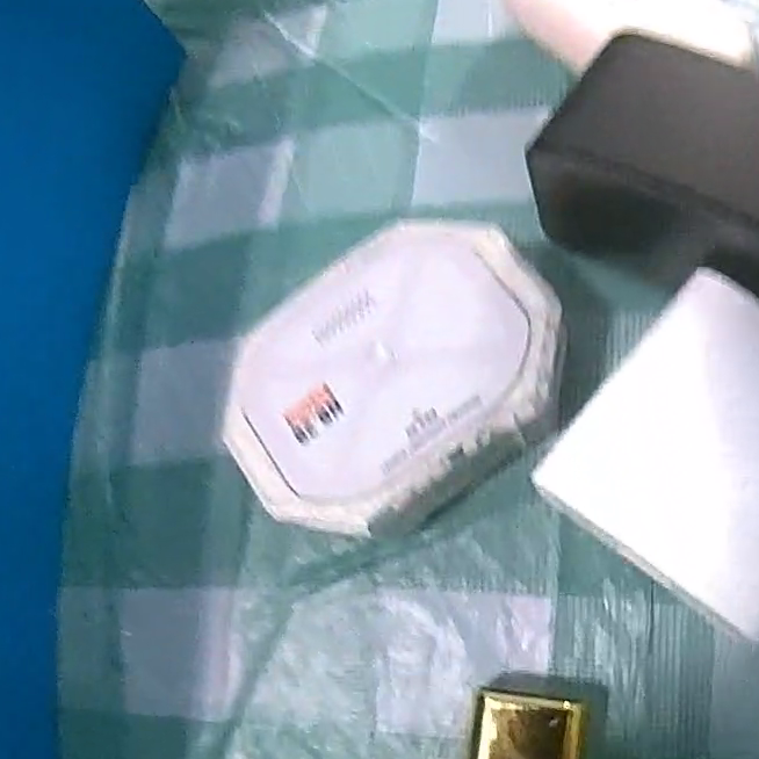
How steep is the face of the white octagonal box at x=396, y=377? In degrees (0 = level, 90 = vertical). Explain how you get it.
Normal (right, down, forward): (-0.32, -0.31, -0.89)
Up: (-0.33, -0.32, -0.89)
Result: 0 degrees.
